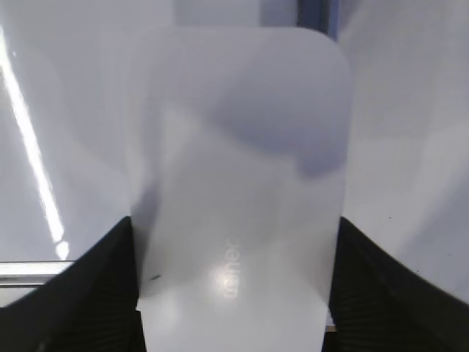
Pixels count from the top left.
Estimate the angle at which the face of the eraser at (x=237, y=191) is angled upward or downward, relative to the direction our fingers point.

upward by 7 deg

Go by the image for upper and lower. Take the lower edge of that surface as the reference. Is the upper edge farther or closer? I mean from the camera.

closer

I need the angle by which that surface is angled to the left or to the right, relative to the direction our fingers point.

to the left by 2 deg

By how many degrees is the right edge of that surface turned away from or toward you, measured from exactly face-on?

0 deg

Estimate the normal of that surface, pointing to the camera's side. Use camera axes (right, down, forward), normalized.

(-0.01, 0.34, -0.94)

